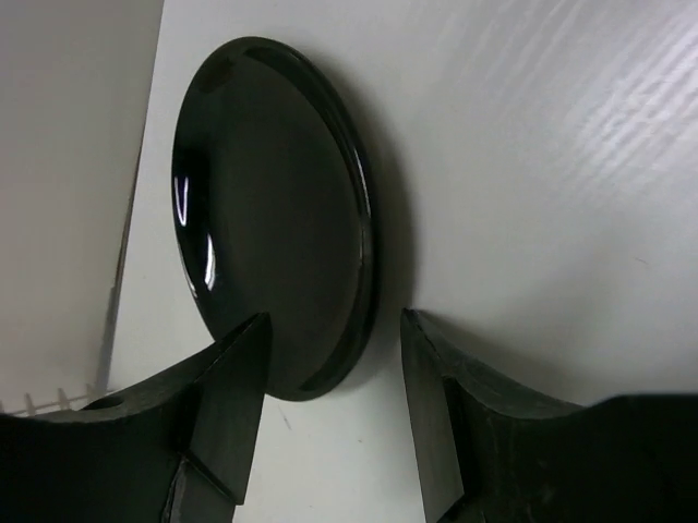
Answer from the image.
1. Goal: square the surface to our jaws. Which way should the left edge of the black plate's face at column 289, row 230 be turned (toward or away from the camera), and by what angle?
turn it 47° toward the camera
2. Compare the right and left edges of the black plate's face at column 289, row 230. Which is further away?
left
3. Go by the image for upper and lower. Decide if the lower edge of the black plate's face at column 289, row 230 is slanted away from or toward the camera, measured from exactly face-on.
away
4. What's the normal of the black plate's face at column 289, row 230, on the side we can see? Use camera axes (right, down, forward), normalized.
(-0.74, 0.17, -0.65)
